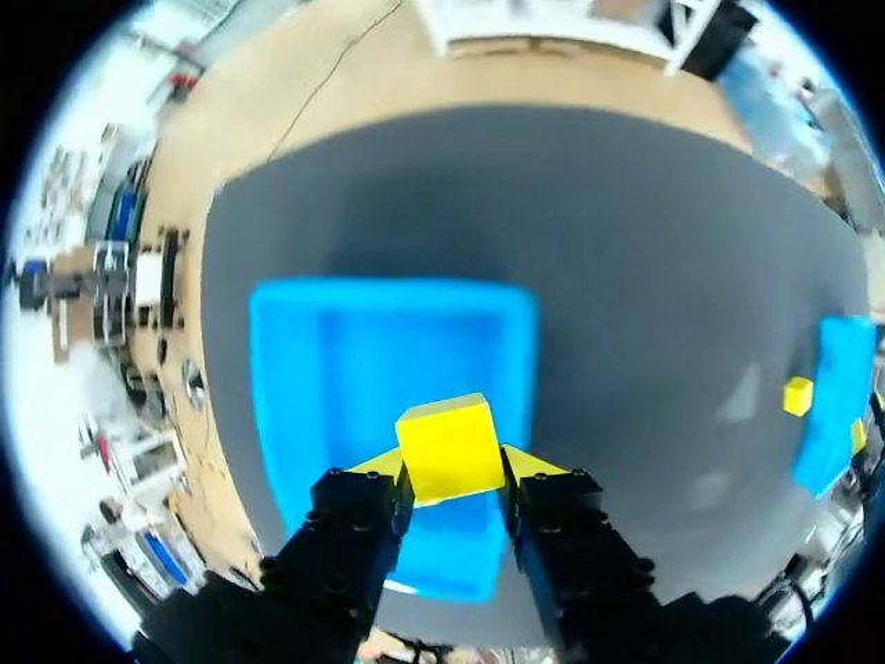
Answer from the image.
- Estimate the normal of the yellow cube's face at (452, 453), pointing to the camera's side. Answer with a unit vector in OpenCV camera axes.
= x=0.00, y=-0.11, z=-0.99
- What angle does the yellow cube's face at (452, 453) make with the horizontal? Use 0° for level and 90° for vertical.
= 16°
